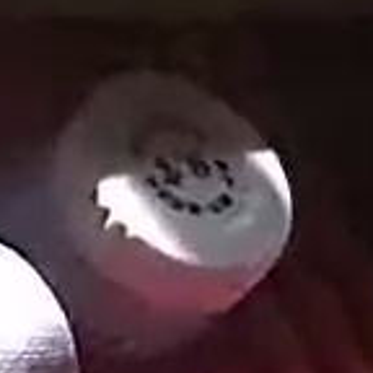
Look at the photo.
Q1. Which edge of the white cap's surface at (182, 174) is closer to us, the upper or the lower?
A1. the lower edge

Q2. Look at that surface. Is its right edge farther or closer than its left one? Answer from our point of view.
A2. farther

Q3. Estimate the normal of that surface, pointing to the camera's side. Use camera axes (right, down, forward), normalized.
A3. (0.51, -0.57, -0.65)

